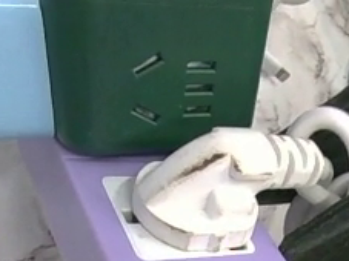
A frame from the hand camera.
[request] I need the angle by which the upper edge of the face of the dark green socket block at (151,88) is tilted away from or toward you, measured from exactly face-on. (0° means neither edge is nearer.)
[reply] toward by 34°
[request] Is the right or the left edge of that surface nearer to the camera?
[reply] left
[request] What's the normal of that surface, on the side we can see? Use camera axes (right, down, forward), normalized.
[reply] x=0.32, y=0.57, z=-0.76
